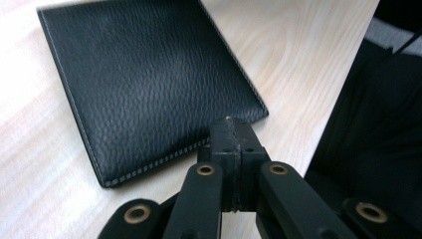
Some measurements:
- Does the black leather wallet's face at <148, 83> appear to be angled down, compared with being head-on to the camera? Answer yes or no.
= no
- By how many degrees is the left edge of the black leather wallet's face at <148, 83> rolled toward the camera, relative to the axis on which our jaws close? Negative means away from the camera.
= 11
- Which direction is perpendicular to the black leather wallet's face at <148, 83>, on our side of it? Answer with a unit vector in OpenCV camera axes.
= [0.19, -0.33, -0.92]
